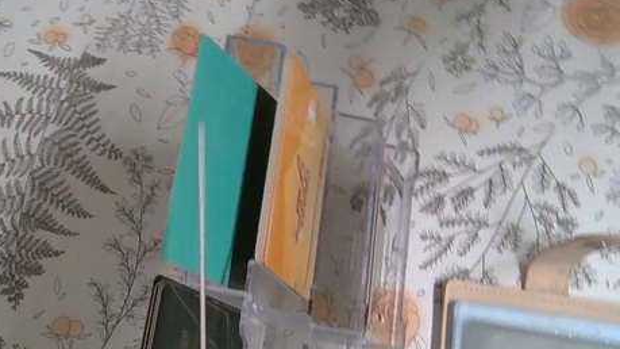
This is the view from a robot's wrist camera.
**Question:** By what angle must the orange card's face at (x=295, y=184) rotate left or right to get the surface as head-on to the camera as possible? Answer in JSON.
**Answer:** {"turn": "left", "degrees": 69}

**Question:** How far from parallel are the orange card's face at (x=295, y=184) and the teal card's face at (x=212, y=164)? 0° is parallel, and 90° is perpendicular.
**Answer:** 12 degrees

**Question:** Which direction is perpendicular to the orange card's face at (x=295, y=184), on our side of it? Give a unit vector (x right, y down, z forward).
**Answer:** [0.94, -0.05, -0.33]

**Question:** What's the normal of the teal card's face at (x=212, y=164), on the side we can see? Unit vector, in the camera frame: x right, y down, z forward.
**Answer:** [0.86, -0.13, -0.49]

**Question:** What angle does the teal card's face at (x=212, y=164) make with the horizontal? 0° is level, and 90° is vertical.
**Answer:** 51 degrees

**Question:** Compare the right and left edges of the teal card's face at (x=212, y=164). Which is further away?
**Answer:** the right edge

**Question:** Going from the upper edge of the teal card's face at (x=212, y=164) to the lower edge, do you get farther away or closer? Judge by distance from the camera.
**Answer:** closer

